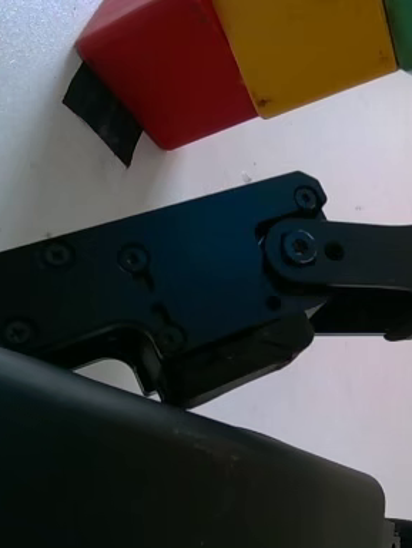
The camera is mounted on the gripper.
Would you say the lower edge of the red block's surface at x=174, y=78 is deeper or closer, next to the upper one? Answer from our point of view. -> Deeper
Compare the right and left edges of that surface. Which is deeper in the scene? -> Left
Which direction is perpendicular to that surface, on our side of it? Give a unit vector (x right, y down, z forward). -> [-0.23, 0.78, -0.59]
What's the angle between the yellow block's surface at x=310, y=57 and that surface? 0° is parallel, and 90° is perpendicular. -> 3 deg
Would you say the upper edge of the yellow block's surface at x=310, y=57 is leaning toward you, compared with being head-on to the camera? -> Yes
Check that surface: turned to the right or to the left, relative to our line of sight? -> Left
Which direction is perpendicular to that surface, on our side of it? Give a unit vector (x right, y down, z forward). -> [-0.25, 0.75, -0.62]
